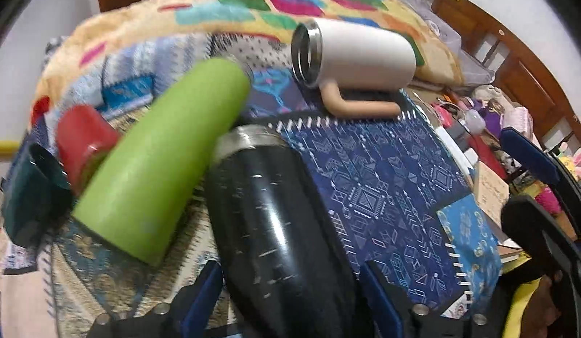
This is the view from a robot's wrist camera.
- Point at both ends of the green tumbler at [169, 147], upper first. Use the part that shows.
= [240, 60] and [116, 247]
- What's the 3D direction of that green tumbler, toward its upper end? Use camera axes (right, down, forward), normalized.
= (0.24, -0.77, 0.59)
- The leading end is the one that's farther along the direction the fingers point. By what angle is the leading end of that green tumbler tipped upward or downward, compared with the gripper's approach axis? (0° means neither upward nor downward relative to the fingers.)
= 47 deg up.
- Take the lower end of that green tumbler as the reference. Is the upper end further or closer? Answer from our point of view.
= Further.
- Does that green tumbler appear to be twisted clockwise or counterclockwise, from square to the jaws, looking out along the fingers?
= CW.
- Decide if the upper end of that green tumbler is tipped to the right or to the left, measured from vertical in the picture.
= Right.
